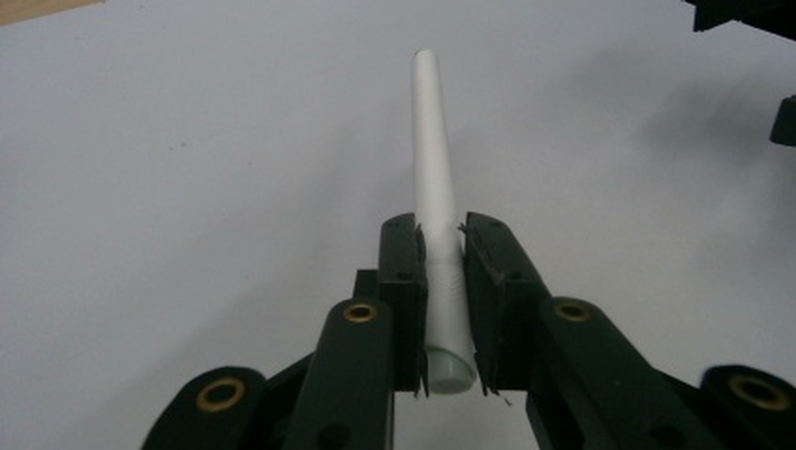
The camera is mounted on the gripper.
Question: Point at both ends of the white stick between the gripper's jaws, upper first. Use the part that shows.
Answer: x=423, y=51 and x=455, y=392

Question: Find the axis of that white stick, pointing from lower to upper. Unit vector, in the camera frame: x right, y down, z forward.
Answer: x=-0.01, y=-0.79, z=0.61

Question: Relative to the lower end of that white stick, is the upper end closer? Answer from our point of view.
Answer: No.

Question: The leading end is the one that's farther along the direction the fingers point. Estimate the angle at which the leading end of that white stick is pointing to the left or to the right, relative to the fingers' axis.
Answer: 1° left.

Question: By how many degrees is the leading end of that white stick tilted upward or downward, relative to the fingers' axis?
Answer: 35° up.

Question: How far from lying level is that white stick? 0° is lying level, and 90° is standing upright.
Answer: 1°.

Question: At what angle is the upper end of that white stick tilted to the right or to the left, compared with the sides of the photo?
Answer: 5° left.

